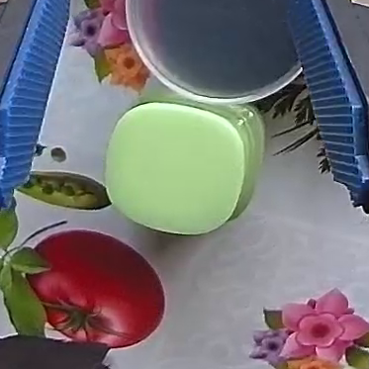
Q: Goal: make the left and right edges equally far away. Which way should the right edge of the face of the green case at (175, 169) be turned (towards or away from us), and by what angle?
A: Turn it away from us by 14°
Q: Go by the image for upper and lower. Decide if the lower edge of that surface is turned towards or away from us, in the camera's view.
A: Away
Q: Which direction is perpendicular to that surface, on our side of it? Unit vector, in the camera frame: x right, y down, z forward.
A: [-0.22, 0.24, -0.95]
